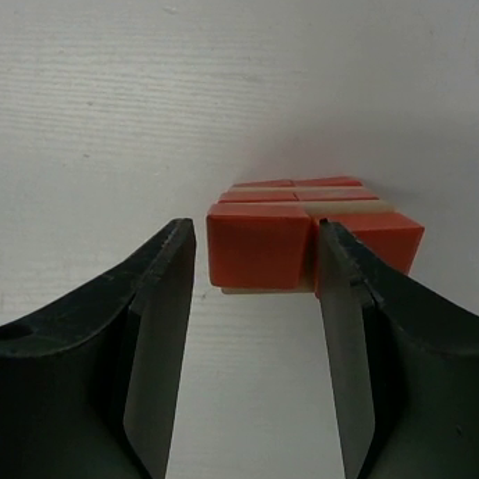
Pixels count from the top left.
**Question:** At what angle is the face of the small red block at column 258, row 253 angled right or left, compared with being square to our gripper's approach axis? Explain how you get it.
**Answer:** Normal (right, down, forward): [-0.03, 0.62, -0.79]
Fingers: [0.02, -0.84, 0.54]
Result: 0 degrees

